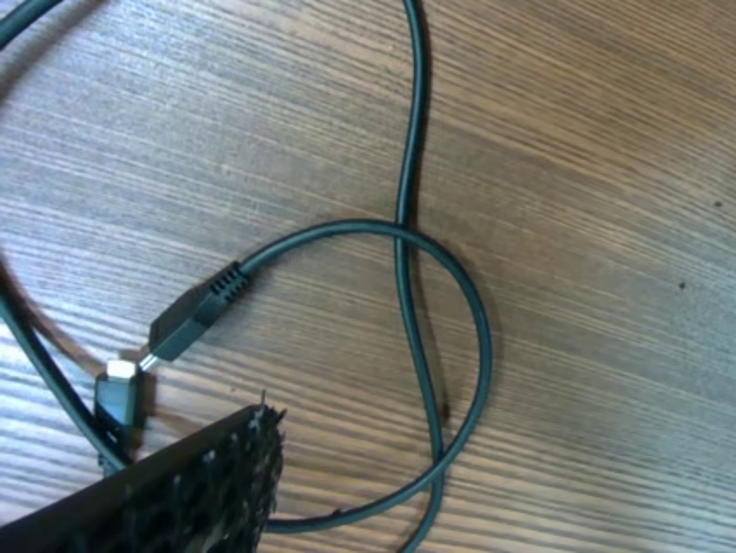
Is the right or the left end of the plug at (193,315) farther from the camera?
left
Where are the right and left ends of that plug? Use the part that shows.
(242,267) and (138,367)
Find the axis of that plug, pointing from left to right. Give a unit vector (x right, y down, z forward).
x=0.69, y=-0.70, z=-0.16
